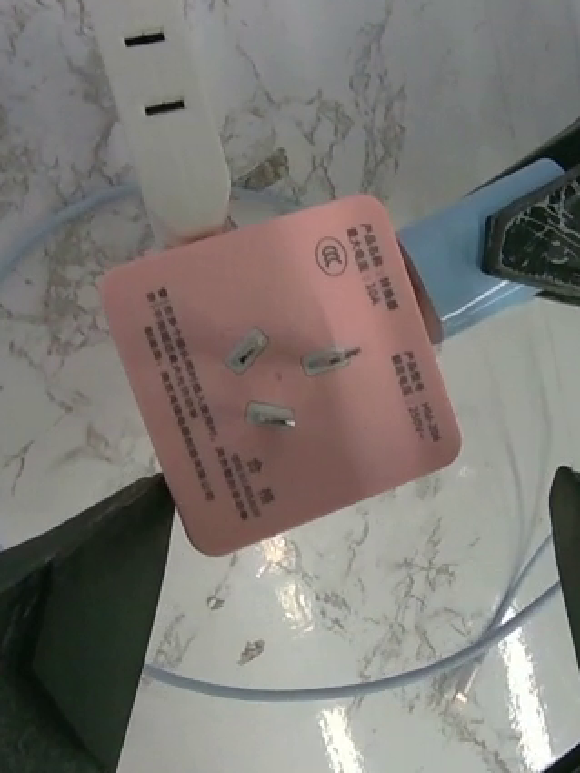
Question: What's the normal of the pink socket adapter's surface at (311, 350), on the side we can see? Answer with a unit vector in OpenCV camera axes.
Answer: (0.13, -0.02, -0.99)

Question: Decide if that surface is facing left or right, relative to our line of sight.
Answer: right

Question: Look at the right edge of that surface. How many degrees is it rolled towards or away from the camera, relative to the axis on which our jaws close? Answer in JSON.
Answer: {"direction": "away", "degrees": 14}

